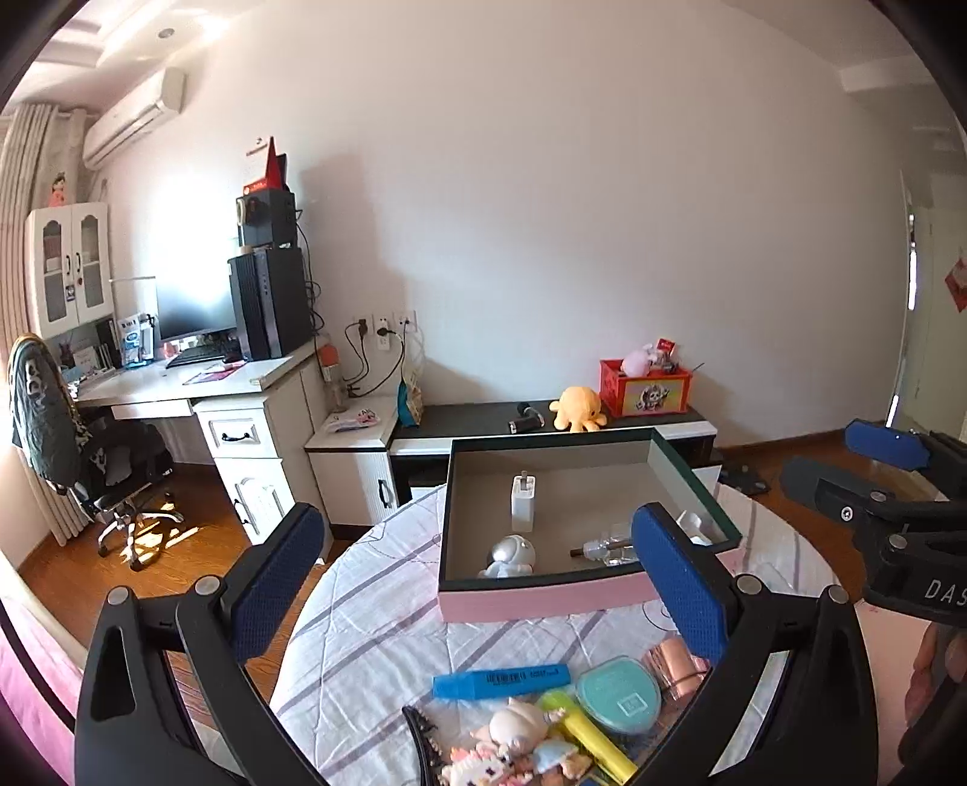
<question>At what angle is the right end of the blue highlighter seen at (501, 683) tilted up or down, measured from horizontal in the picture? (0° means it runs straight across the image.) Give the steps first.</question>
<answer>Ends: right (570, 673); left (431, 687)
Result: 6° up</answer>
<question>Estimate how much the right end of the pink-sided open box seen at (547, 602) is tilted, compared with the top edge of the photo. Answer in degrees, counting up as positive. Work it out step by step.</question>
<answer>Ends: right (655, 584); left (438, 608)
Result: 6</answer>
